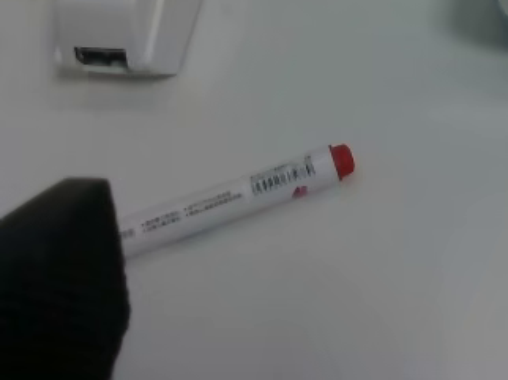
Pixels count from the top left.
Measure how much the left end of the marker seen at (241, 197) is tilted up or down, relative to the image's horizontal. 20° down
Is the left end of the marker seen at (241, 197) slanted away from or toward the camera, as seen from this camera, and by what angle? 2° away from the camera
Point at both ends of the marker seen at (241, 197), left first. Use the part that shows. (120, 241) and (353, 156)
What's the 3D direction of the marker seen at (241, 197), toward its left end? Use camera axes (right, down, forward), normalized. (-0.95, 0.33, 0.03)
